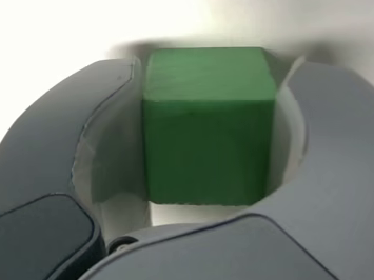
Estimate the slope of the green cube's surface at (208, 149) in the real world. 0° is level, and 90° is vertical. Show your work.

Normal (right, down, forward): [-0.03, 0.44, -0.90]
Up: [-0.03, 0.56, -0.83]
Result: 8°

